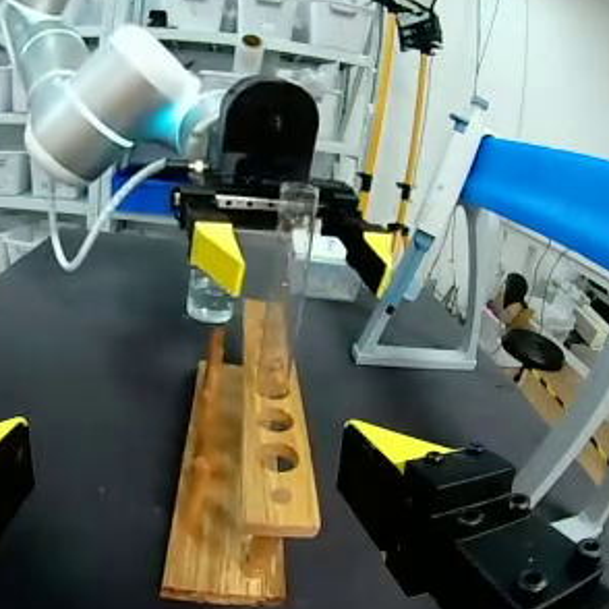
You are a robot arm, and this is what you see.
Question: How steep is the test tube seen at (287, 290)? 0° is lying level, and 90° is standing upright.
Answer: 88 degrees

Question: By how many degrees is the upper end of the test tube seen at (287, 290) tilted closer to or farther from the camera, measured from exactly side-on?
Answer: 22 degrees closer to the camera

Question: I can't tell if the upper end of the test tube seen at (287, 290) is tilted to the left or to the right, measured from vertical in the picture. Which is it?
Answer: to the right

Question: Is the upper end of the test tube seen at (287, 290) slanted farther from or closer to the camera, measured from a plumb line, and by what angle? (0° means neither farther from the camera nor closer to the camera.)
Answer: 1 degree farther from the camera

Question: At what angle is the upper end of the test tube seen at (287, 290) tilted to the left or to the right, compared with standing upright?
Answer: 2 degrees to the left

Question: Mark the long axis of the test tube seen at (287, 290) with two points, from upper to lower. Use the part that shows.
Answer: (300, 182) and (269, 397)

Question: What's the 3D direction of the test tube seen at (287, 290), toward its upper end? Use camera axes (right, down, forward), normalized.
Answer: [0.15, -0.92, -0.37]

